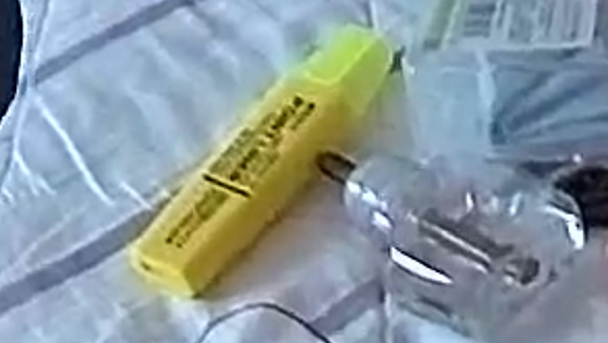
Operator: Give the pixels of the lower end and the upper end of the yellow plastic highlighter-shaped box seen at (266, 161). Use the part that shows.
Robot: (154, 287) and (377, 32)
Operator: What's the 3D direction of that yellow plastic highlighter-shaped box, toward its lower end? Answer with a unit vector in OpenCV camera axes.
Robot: x=-0.54, y=0.67, z=-0.50
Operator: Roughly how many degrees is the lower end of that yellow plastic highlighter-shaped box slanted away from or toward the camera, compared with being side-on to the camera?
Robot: Toward by 30°.
